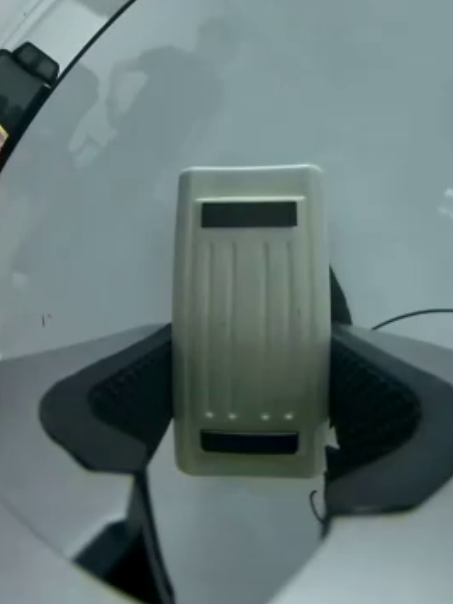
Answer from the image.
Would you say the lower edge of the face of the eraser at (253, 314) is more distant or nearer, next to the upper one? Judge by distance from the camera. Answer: more distant
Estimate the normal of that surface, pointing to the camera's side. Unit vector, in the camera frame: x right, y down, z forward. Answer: [-0.16, 0.15, -0.98]
